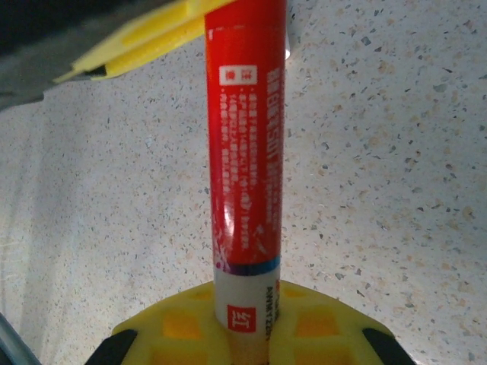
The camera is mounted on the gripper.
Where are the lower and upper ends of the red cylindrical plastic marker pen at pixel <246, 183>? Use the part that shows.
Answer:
<249, 364> and <244, 0>
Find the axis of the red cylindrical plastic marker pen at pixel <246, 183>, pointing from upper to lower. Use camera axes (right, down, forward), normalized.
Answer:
[0.01, 0.97, 0.26]
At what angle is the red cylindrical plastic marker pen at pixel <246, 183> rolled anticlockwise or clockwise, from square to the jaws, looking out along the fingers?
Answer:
0°.
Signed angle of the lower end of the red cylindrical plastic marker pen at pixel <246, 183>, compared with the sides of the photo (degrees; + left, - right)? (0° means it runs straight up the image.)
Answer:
-1
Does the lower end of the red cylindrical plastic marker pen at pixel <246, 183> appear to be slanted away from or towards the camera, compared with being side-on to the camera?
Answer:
Away.
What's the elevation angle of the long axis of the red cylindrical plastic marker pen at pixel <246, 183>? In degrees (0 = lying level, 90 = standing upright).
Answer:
13°.
